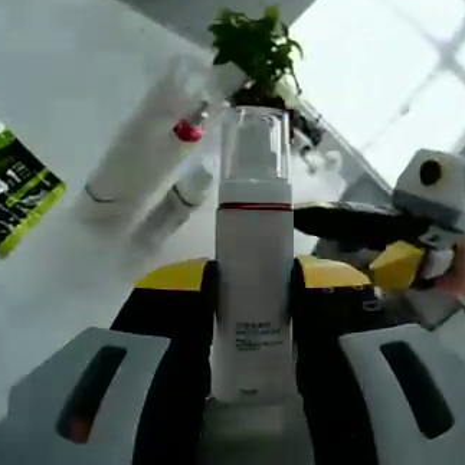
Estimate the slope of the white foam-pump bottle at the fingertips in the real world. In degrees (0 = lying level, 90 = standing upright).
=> 36°
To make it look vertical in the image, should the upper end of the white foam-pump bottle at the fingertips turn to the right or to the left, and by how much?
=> 0°
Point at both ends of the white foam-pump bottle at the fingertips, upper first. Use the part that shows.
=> (254, 107) and (252, 403)
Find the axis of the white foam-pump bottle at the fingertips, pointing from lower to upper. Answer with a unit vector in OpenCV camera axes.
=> x=0.01, y=-1.00, z=0.02
